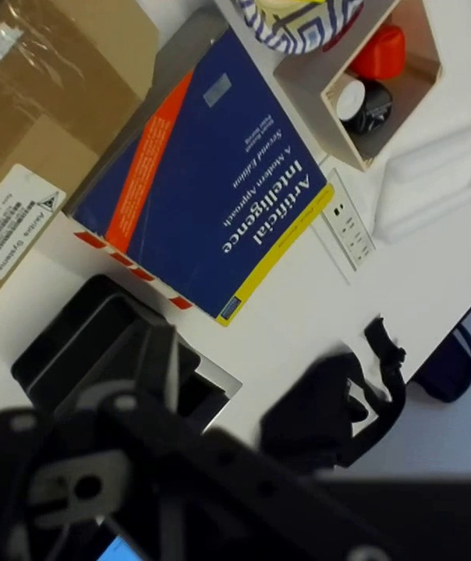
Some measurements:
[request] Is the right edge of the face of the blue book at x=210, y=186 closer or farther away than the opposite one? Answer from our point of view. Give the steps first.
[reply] Normal (right, down, forward): (0.64, 0.49, -0.60)
Result: farther away
